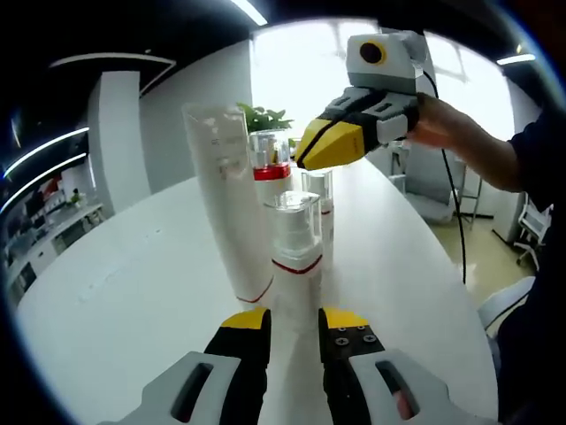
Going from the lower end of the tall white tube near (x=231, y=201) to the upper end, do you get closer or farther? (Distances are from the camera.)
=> closer
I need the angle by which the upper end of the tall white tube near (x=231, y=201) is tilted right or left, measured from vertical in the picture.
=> left by 12 deg
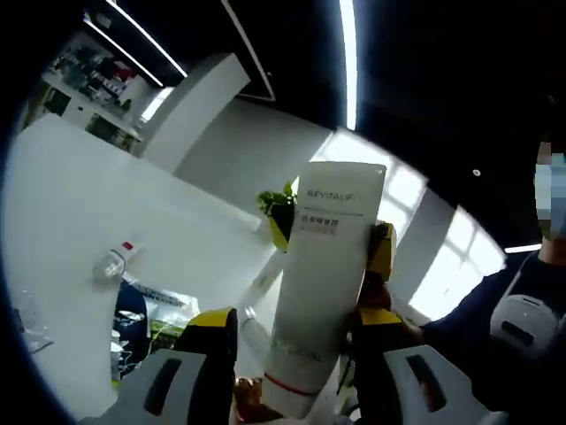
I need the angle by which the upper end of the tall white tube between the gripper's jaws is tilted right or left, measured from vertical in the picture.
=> right by 14 deg
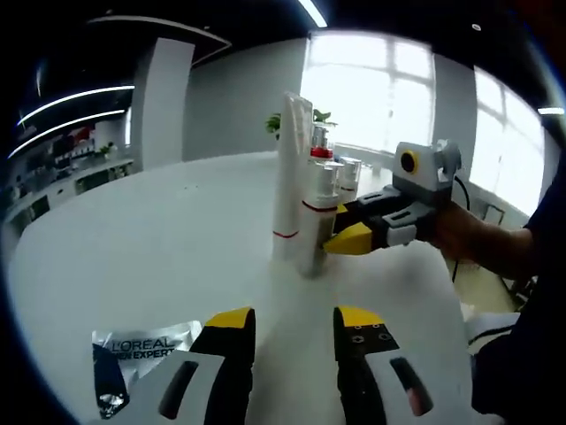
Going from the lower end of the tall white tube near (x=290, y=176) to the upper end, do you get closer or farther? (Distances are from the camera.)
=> closer
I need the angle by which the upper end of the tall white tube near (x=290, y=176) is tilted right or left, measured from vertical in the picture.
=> right by 6 deg
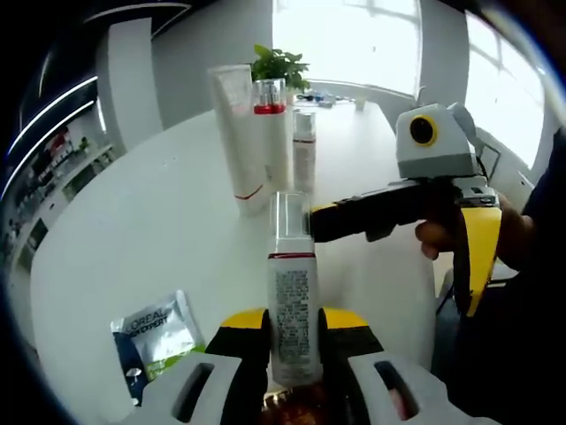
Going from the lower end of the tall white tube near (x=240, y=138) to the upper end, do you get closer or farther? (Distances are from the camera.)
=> closer
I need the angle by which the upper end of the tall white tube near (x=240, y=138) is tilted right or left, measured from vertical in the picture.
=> left by 11 deg
